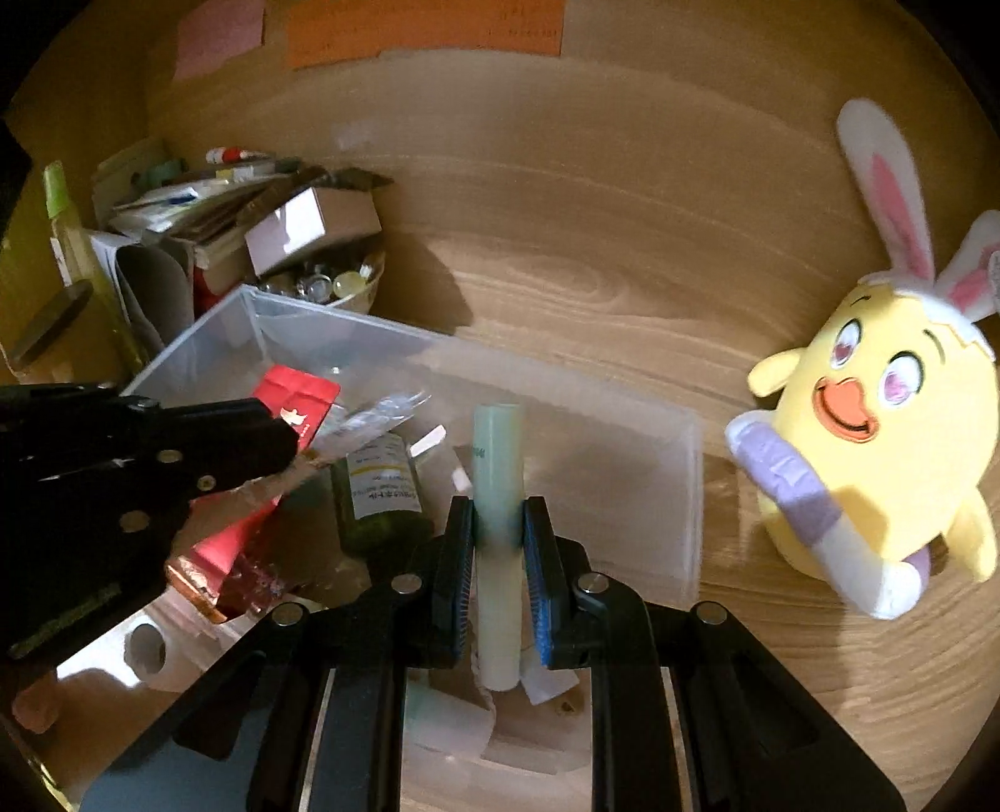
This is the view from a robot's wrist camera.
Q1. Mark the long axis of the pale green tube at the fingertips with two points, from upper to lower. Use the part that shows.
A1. (498, 404) and (496, 690)

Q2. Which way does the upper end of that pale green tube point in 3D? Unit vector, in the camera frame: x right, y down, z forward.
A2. [0.00, -1.00, 0.09]

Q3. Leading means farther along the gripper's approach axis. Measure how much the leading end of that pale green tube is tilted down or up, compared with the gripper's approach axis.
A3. up by 71°

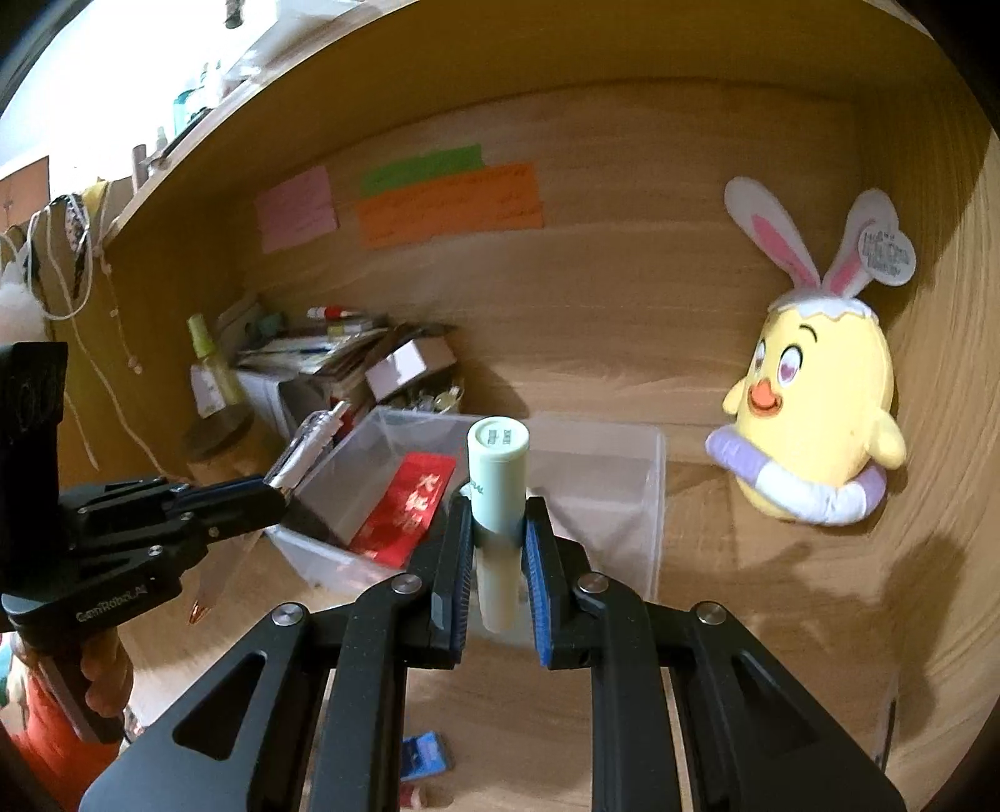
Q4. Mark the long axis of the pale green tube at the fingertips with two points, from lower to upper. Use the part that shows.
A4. (498, 634) and (498, 416)

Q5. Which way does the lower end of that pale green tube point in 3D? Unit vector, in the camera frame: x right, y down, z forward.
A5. [0.00, 0.91, 0.42]

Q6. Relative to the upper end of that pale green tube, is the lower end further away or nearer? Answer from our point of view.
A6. further away

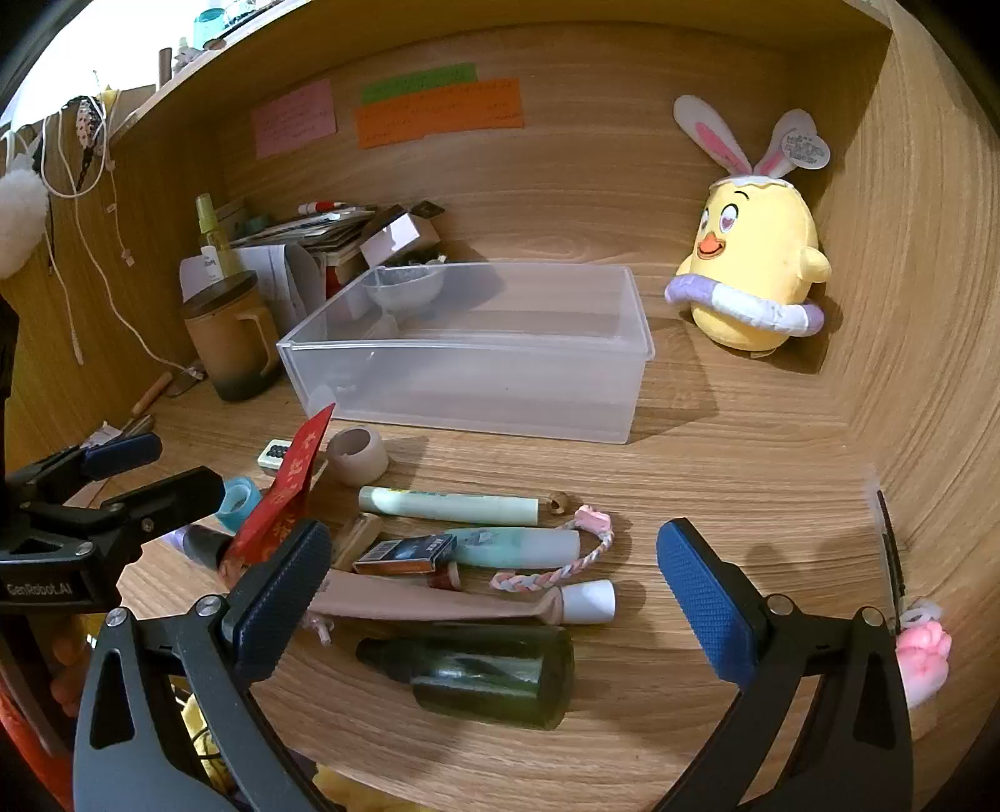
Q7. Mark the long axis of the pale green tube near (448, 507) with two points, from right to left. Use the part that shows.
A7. (538, 513) and (358, 497)

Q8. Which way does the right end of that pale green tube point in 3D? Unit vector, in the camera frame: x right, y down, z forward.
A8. [0.99, 0.02, -0.16]

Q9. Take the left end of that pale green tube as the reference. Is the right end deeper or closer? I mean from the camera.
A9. closer

